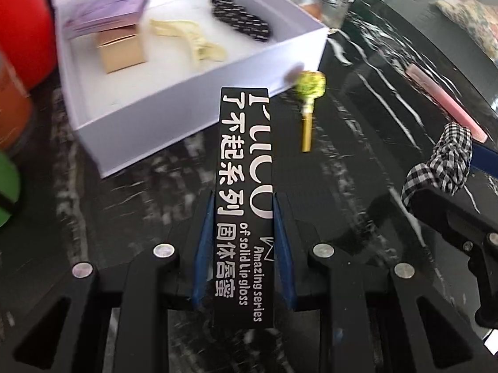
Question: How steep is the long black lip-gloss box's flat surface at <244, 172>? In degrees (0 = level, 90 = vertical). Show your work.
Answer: Normal (right, down, forward): [0.06, -0.30, -0.95]
Up: [0.08, -0.40, -0.91]
Result: 6°

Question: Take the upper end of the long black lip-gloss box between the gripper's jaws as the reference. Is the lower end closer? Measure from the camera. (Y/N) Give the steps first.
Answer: Ends: lower <242, 328>; upper <246, 86>
Axis, upper to lower (right, down, forward): [-0.01, 0.96, -0.29]
Result: Y

